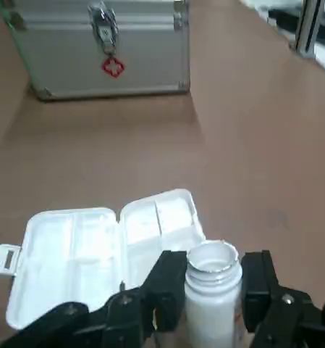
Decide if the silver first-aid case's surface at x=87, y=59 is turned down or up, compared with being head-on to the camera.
Down
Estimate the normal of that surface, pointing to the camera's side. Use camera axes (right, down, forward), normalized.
[0.11, 0.68, -0.73]
